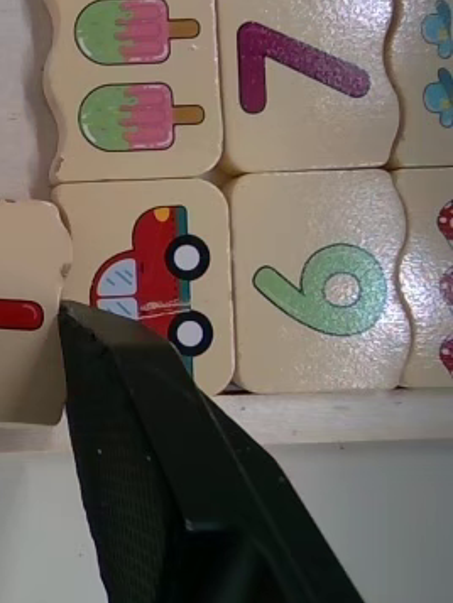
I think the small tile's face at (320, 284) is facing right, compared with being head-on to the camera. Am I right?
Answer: yes
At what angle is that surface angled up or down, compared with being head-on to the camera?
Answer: 3 deg down
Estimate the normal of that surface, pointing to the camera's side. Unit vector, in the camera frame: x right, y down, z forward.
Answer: [0.41, 0.06, -0.91]
